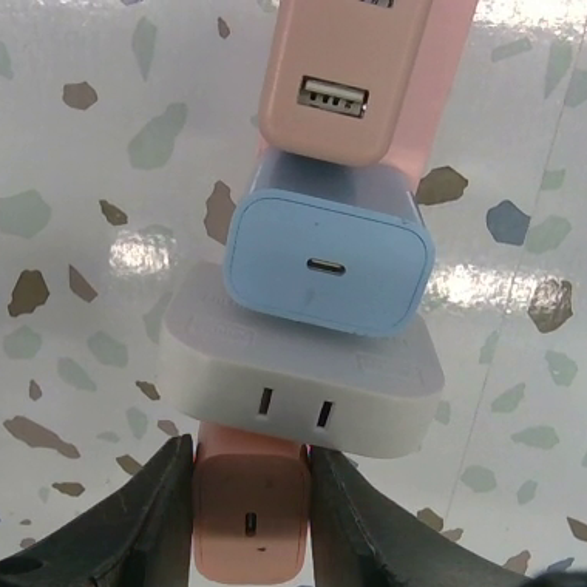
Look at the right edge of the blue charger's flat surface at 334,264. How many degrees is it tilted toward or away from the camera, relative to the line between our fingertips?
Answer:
6° toward
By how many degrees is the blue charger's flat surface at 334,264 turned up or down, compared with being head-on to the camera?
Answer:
19° down
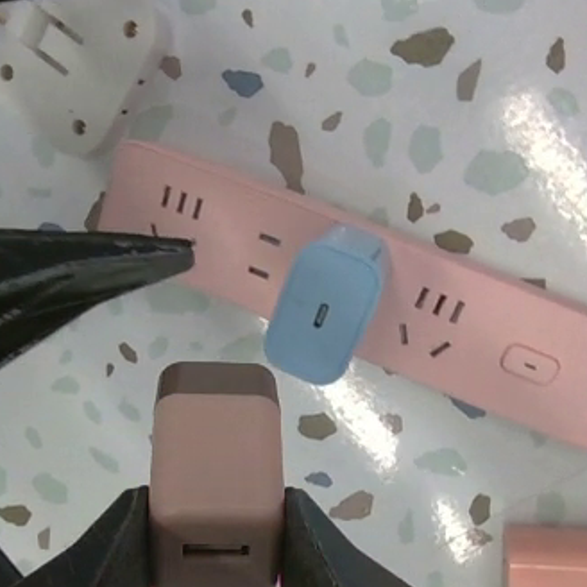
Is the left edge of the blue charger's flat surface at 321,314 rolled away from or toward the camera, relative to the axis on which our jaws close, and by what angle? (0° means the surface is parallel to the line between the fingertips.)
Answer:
17° away
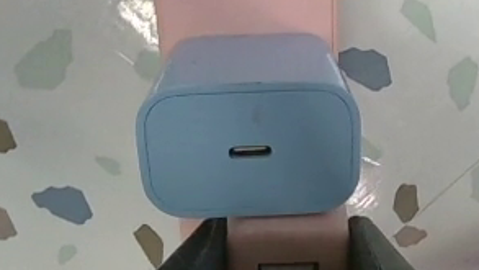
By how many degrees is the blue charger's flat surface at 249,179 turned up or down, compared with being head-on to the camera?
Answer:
24° down
